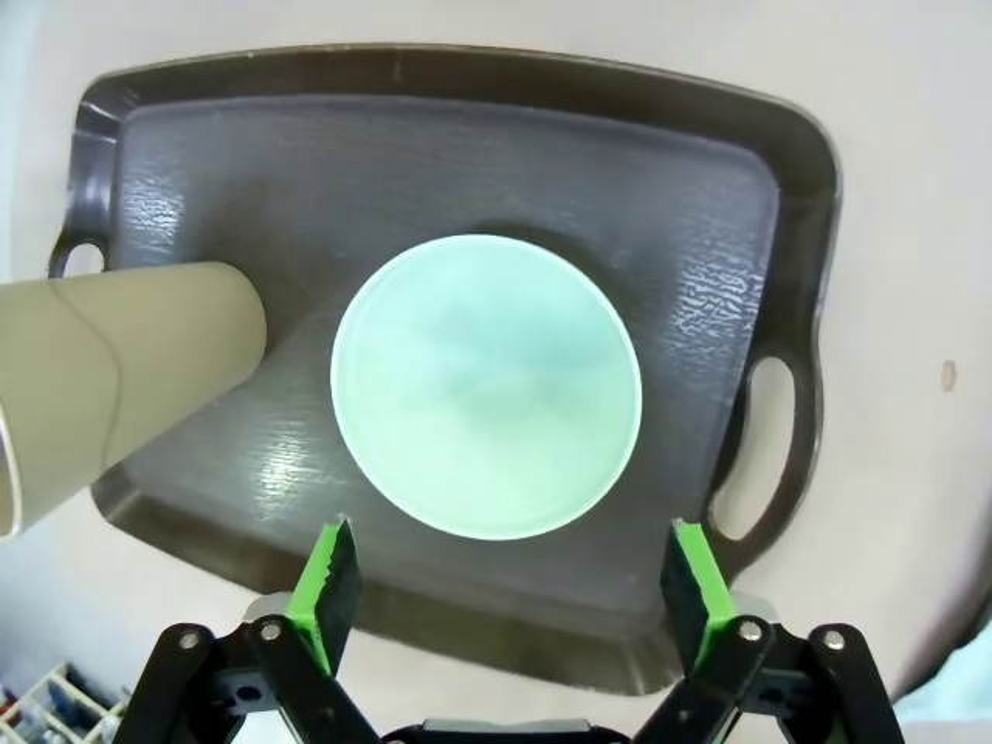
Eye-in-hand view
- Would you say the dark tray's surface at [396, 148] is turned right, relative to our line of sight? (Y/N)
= N
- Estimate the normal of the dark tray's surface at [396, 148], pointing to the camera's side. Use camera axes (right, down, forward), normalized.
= (-0.20, 0.25, -0.95)
